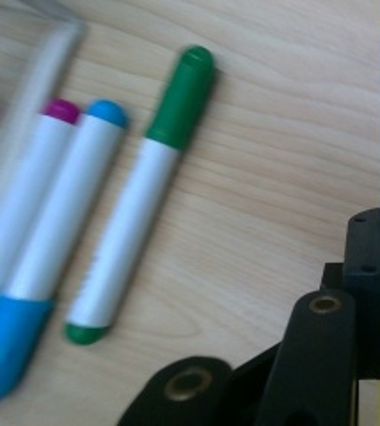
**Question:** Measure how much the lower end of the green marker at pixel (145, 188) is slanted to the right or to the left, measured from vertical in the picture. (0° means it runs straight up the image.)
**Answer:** left by 23°

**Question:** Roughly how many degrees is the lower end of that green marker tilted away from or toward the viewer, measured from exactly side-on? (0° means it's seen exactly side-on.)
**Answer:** away by 2°

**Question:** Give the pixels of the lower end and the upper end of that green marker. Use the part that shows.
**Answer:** (81, 342) and (203, 49)

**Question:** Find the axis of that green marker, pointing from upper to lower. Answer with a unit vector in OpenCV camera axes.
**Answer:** (-0.34, 0.94, 0.05)

